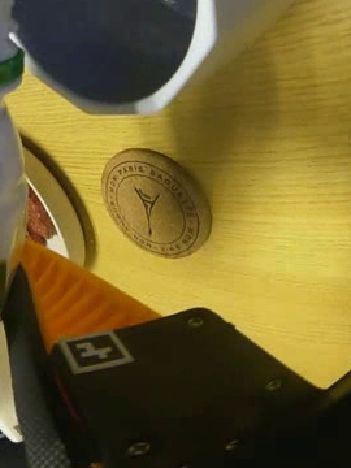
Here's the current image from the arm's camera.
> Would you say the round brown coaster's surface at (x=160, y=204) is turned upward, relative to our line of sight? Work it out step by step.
Normal (right, down, forward): (-0.60, 0.54, -0.60)
Result: No
